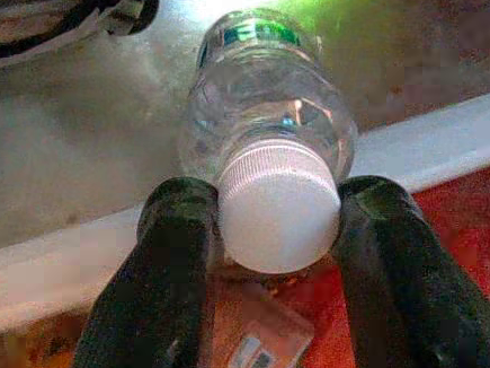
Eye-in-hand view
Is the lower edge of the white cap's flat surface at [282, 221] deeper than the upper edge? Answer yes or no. Yes.
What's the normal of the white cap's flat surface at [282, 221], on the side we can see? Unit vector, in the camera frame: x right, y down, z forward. (0.03, 0.31, -0.95)
